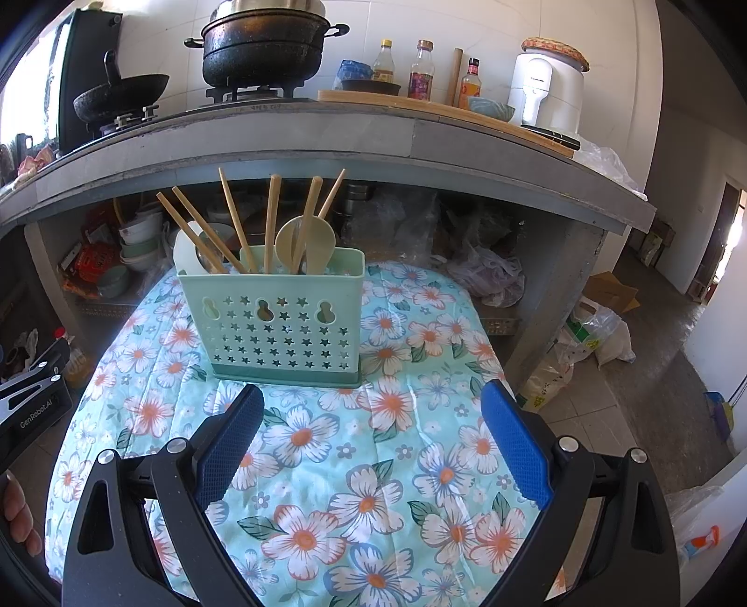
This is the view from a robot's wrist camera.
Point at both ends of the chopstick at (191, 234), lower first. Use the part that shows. (226, 274) and (157, 192)
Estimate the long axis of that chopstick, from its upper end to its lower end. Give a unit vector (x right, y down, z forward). (0.29, 0.58, 0.76)
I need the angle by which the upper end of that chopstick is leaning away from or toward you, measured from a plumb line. 2° away from me
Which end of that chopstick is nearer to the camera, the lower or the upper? the upper end
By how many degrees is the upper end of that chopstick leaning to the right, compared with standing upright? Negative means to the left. -27
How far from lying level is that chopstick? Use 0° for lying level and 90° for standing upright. 63°
